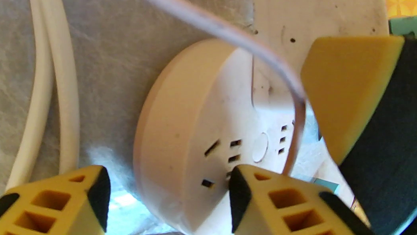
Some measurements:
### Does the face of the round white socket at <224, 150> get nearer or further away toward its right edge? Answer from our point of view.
Further away.

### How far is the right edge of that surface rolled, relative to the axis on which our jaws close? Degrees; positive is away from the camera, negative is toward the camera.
33

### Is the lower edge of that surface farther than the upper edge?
Yes.

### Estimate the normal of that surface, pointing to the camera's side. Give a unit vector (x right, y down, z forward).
(0.72, 0.21, -0.66)

